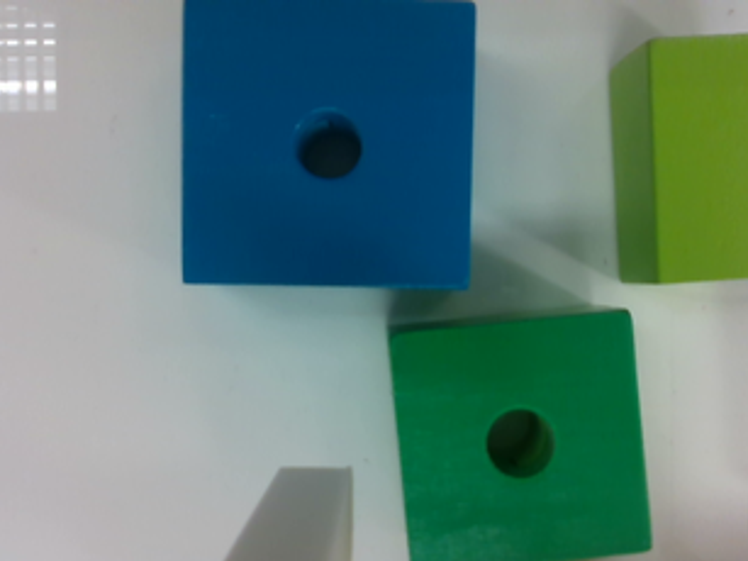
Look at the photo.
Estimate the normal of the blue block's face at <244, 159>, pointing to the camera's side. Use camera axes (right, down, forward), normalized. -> (-0.01, 0.02, -1.00)
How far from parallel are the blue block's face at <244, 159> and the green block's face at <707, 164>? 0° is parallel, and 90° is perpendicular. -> 1 deg.
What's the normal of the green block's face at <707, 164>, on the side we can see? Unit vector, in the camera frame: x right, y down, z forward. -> (-0.02, 0.02, -1.00)
